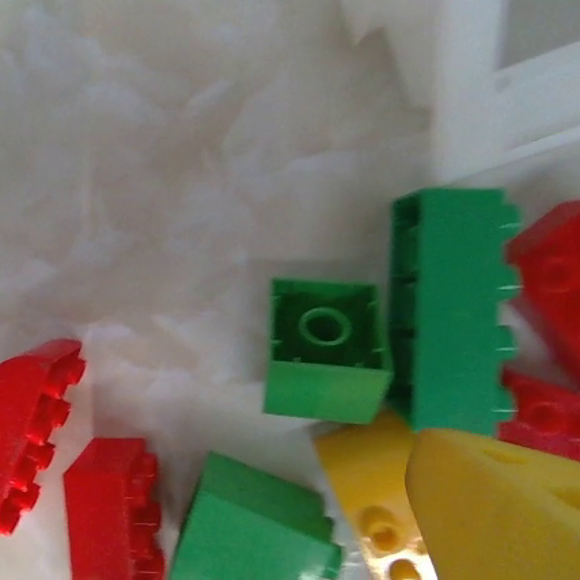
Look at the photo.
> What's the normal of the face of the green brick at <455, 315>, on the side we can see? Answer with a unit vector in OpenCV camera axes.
x=0.09, y=0.07, z=-0.99
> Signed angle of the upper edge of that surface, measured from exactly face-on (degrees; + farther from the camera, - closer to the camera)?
-6
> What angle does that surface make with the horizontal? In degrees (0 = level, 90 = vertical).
1 degree
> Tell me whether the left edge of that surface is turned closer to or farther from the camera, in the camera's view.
closer to the camera
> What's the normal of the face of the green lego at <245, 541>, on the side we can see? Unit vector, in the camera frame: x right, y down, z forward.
x=0.08, y=0.05, z=-1.00
